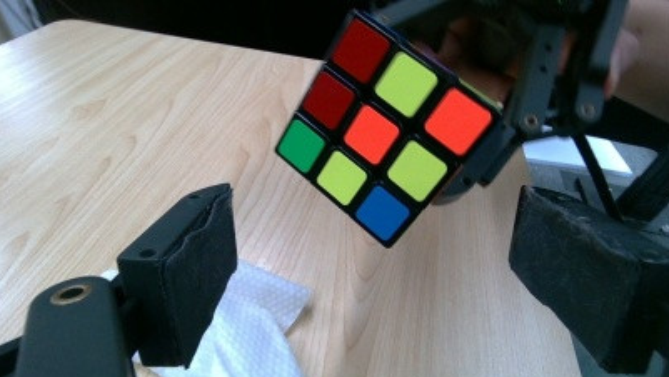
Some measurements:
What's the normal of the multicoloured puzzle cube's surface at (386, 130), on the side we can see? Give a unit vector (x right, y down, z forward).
(-0.43, 0.18, -0.88)
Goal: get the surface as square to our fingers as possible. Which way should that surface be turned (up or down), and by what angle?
Turn it down by 4°
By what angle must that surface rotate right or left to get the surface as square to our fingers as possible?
Turn it right by 25°
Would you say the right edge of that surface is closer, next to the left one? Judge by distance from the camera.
Yep
